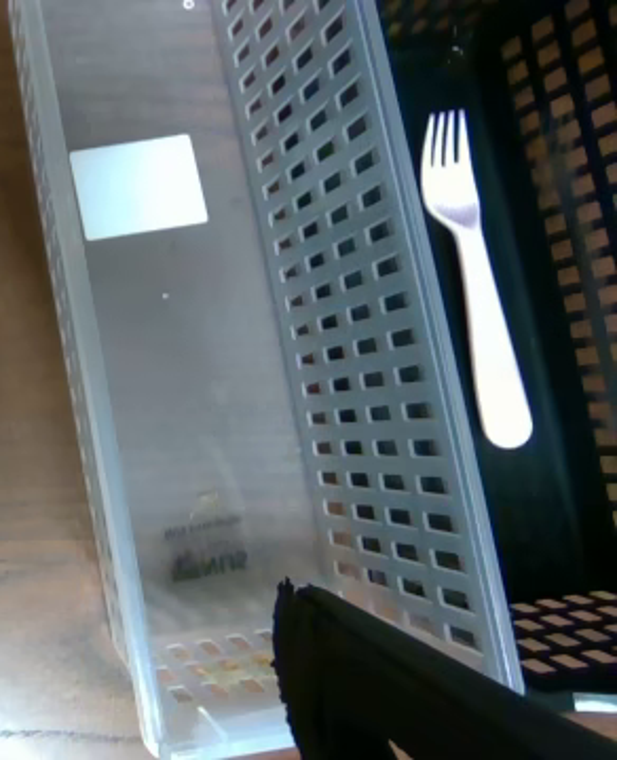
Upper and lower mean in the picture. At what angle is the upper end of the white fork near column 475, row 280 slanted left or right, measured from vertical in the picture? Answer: 14° left
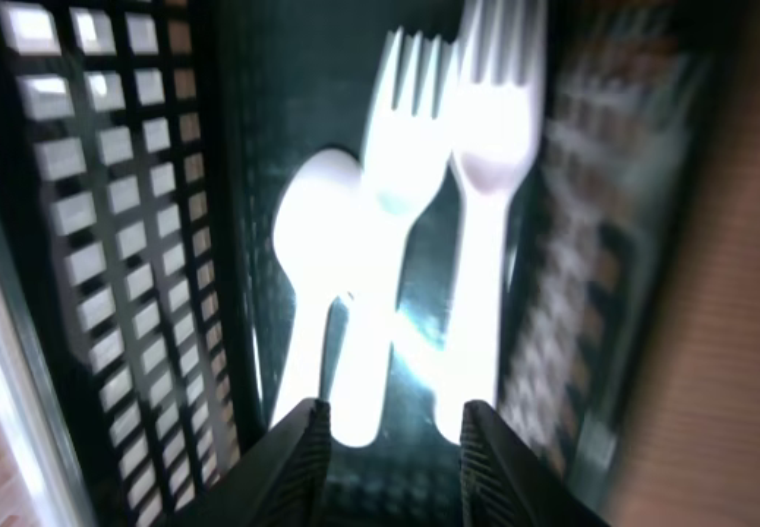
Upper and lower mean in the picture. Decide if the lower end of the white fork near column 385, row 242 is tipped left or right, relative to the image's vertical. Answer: left
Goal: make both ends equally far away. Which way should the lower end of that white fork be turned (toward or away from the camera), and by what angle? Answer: turn it 30° toward the camera
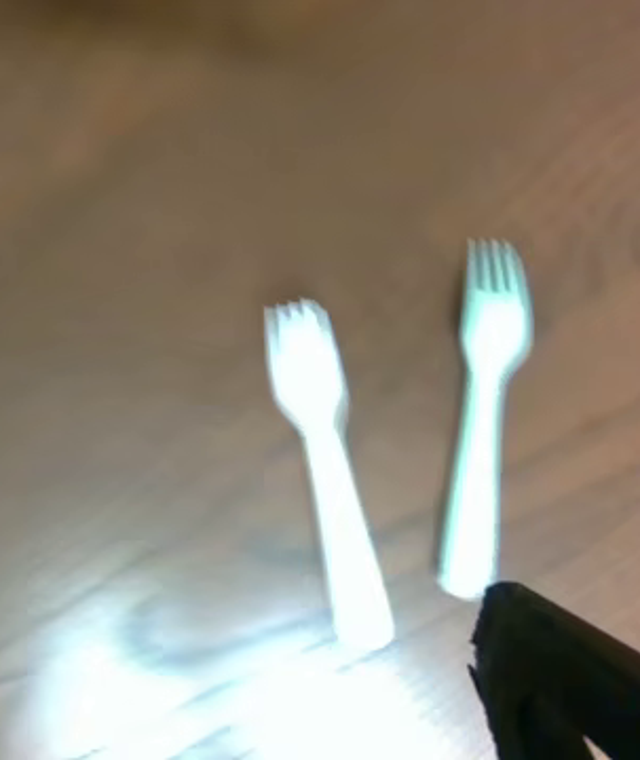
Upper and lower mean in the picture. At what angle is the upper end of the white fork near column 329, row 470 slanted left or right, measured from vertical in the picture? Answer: 14° left
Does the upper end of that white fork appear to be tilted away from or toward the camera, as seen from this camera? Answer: toward the camera
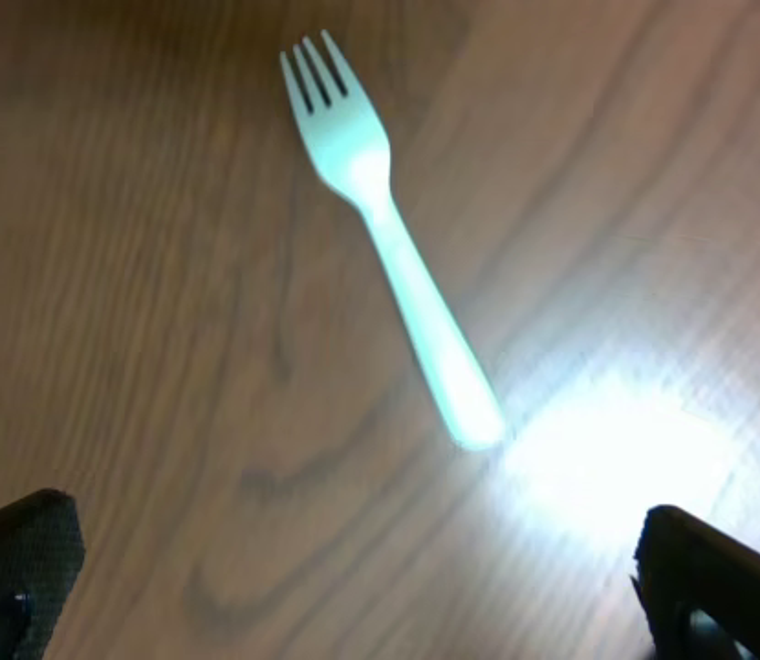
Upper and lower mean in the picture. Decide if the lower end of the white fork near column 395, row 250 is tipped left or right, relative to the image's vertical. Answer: right
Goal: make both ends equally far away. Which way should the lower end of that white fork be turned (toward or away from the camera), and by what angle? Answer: turn it 18° toward the camera
